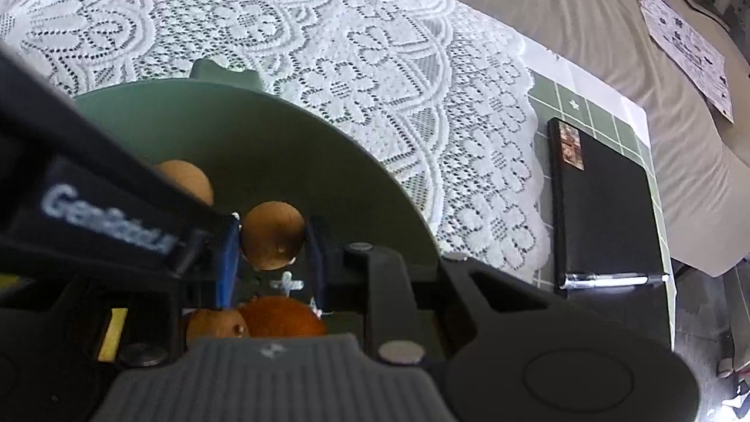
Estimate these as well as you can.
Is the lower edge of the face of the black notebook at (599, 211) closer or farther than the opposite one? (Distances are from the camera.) Closer.
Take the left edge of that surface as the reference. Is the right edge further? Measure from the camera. Yes.
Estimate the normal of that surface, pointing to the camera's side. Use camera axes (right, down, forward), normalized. (0.36, -0.48, -0.80)
